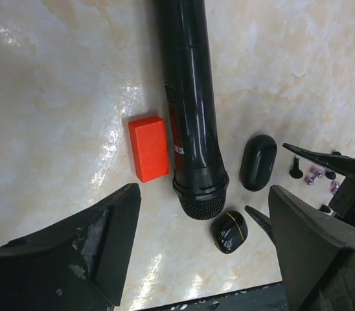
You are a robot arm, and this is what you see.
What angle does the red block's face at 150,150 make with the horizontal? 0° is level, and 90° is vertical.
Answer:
2 degrees
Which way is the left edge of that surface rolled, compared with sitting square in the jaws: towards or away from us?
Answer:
towards us
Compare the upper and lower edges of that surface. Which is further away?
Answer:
the lower edge
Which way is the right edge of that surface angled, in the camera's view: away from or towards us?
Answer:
away from us
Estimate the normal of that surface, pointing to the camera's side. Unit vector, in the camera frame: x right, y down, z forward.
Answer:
[0.50, 0.37, -0.79]
